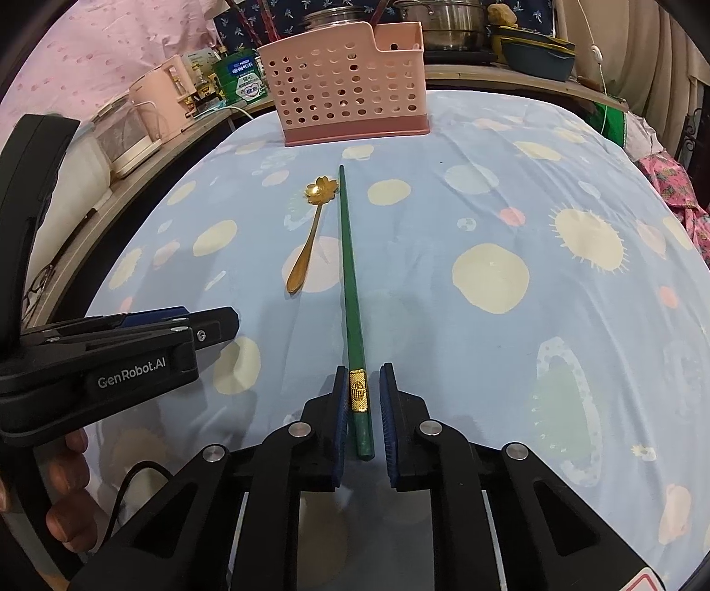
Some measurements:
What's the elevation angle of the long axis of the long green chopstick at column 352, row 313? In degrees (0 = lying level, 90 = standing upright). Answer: 1°
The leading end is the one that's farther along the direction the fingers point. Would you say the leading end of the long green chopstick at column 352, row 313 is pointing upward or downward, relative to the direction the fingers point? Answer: up
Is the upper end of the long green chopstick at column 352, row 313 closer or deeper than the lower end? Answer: deeper
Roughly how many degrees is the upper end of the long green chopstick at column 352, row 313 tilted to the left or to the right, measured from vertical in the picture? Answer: left by 5°
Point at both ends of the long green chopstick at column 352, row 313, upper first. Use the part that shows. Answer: column 341, row 165 and column 365, row 460
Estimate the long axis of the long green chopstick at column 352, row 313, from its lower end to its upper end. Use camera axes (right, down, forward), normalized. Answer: [-0.07, -0.77, 0.63]
